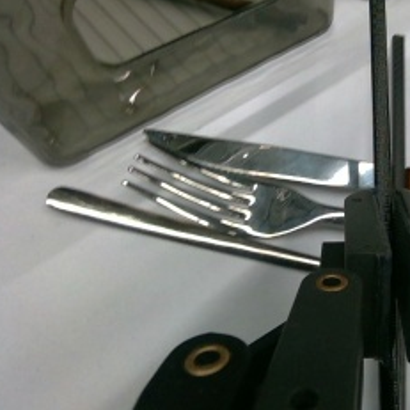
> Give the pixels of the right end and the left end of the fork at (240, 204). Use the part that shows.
(342, 222) and (122, 184)
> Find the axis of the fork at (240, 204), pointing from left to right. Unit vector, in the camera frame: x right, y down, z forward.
(0.90, 0.17, -0.40)
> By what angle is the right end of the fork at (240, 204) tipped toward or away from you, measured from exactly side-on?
20 degrees toward.
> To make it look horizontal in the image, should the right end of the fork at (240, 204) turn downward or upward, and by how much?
Turn it 10 degrees up.
